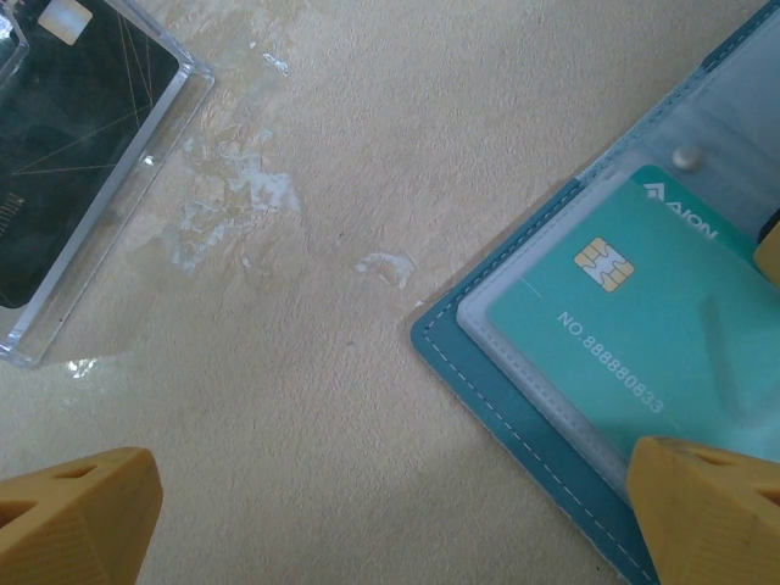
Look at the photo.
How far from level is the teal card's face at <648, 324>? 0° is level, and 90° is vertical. 0 deg
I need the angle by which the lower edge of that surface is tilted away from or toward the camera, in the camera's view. 11 deg toward
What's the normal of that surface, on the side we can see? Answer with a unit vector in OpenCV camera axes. [-0.17, -0.24, -0.96]
